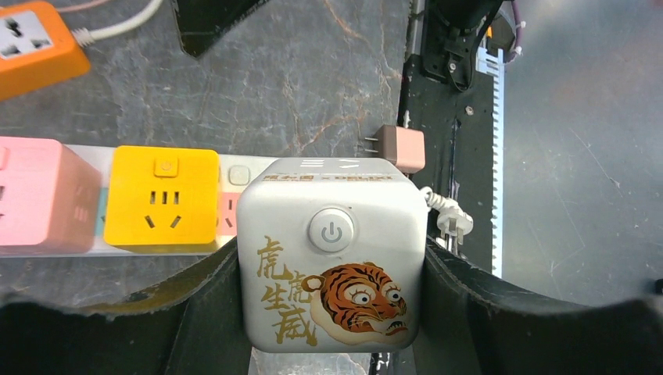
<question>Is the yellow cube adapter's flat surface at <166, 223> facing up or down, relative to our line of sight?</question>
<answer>up</answer>
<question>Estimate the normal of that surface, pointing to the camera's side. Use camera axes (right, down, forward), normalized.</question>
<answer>x=0.26, y=-0.25, z=-0.93</answer>
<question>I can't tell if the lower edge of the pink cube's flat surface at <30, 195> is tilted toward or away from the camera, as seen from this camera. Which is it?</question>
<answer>toward the camera</answer>
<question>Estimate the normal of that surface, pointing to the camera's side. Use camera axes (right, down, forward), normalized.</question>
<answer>x=0.25, y=-0.25, z=-0.93</answer>
